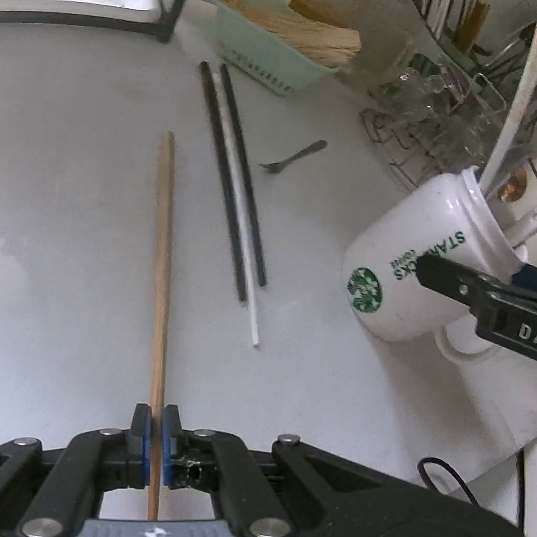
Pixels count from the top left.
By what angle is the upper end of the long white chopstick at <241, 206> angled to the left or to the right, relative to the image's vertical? To the left by 9°.
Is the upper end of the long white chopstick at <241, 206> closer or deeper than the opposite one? Deeper.
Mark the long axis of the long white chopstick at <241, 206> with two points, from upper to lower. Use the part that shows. <215, 69> and <257, 347>
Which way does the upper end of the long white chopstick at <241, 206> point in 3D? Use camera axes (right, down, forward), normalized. [-0.12, -0.88, 0.46]
